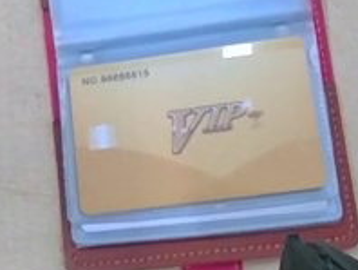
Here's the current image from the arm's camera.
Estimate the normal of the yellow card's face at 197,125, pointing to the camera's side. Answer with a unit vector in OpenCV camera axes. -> (-0.09, -0.18, -0.98)
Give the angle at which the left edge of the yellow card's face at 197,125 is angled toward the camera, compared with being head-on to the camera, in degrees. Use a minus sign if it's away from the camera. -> -4
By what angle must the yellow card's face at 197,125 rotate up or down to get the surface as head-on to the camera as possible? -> turn it down by 11 degrees
